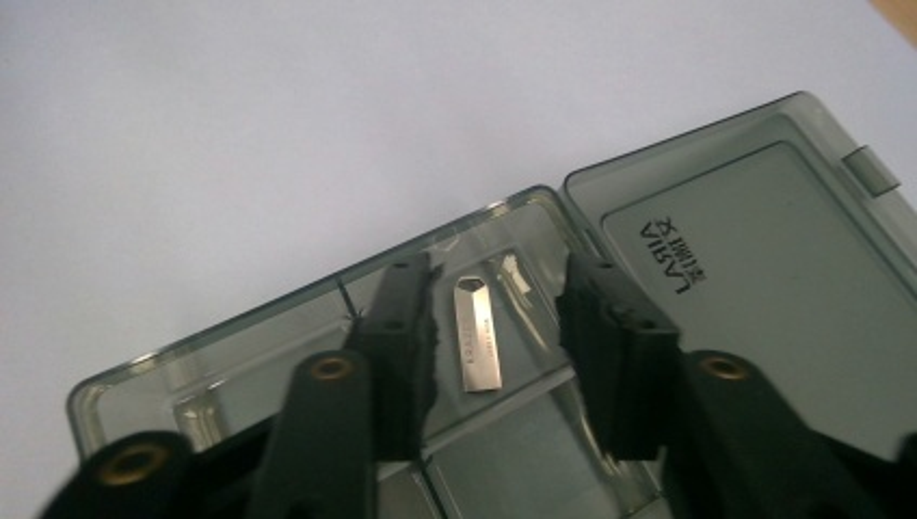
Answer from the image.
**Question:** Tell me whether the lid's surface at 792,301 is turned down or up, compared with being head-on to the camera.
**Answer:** up

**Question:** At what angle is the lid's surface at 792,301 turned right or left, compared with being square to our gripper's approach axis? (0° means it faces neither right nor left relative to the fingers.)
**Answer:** 13° right

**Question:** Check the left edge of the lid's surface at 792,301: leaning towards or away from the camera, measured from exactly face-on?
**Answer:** towards the camera

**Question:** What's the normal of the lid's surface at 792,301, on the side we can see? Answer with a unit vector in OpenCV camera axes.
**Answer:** [0.19, -0.28, -0.94]

